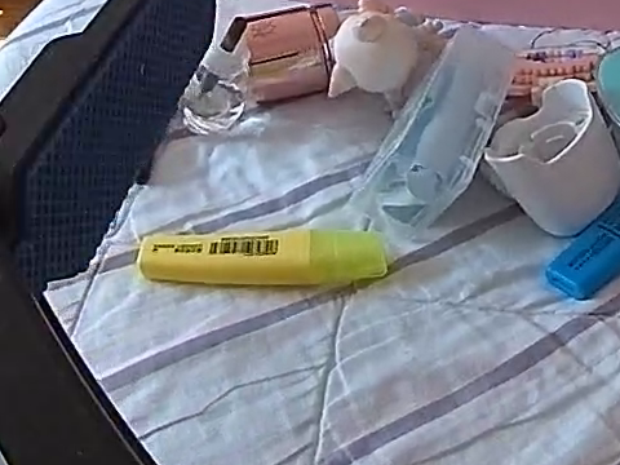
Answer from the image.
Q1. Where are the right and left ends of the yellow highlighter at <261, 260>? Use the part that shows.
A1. <385, 254> and <137, 257>

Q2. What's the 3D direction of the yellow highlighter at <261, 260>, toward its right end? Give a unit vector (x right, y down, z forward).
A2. x=0.98, y=-0.08, z=-0.18

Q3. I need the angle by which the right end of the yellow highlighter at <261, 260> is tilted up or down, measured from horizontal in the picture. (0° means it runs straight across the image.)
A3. up by 1°

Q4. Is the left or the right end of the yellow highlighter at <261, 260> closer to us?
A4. right

